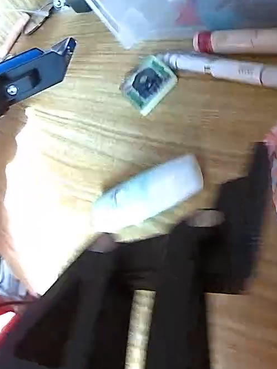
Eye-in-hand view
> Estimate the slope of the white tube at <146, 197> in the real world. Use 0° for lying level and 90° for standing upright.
1 degree
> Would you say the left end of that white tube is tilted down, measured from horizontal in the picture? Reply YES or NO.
YES
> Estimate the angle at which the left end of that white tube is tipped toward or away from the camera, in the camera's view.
29 degrees away from the camera
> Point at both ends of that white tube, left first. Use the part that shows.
<91, 225> and <202, 168>
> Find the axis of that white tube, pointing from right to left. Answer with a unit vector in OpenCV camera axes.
[-0.77, 0.43, 0.47]
